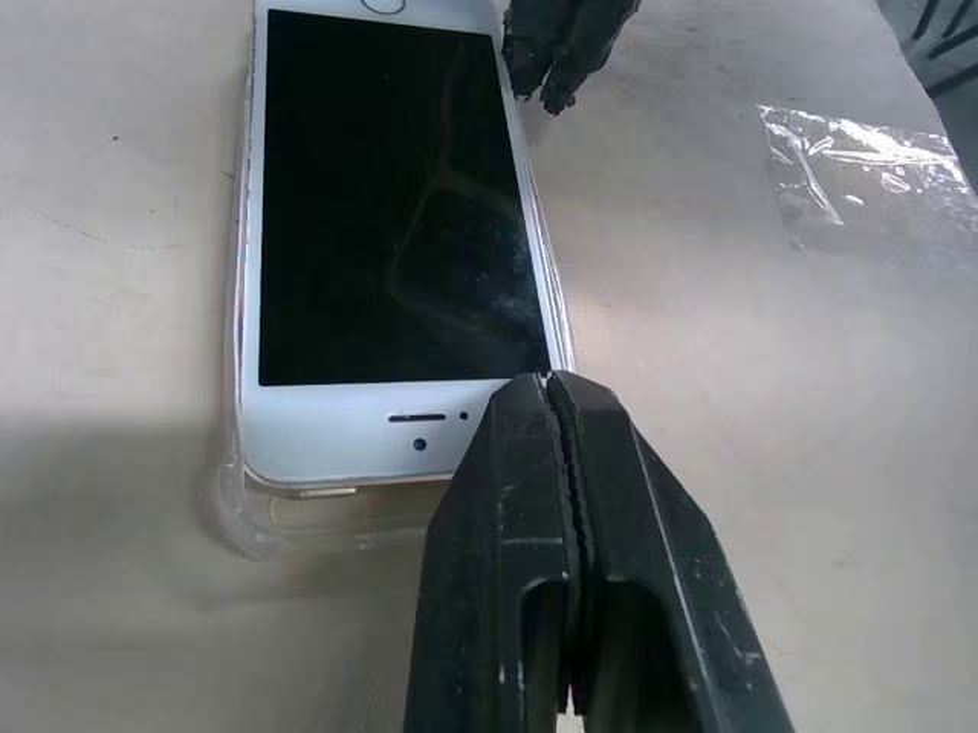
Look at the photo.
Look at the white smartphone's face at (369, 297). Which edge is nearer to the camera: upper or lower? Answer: the lower edge
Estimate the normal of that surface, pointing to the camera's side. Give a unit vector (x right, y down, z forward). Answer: (0.16, -0.45, -0.88)
